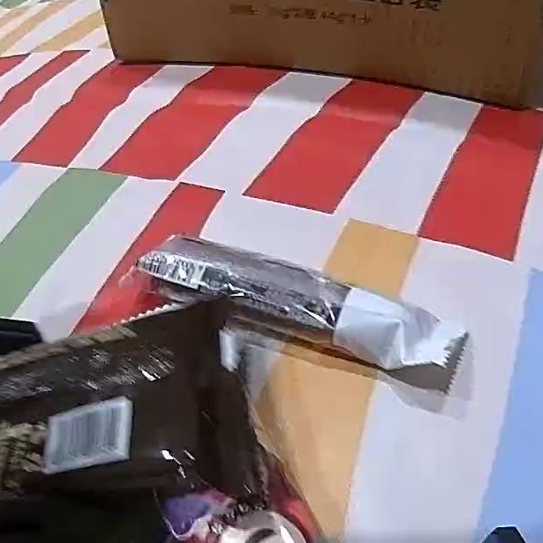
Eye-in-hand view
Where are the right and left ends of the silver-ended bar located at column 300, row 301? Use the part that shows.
column 458, row 360 and column 141, row 247
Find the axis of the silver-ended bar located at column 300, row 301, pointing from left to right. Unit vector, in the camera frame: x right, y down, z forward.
x=0.89, y=0.31, z=-0.34
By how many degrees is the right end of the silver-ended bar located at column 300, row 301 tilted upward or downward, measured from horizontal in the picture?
Down by 20 degrees
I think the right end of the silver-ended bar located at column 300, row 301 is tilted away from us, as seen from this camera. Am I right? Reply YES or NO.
NO
